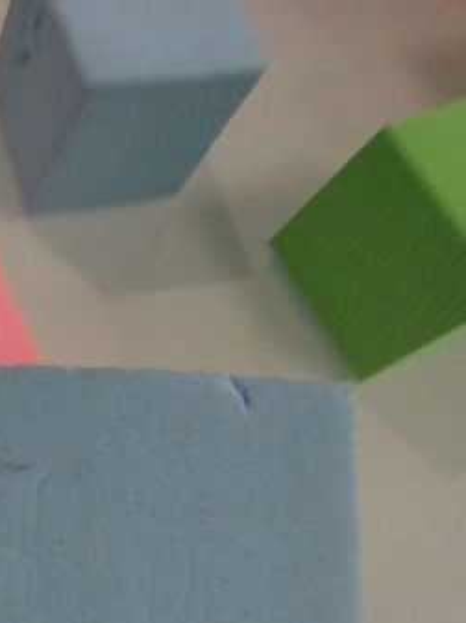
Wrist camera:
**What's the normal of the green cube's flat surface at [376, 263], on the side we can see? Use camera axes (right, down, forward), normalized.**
x=-0.74, y=0.31, z=-0.59

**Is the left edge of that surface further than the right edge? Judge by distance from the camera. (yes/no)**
Yes.

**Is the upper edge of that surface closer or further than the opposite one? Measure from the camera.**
Closer.

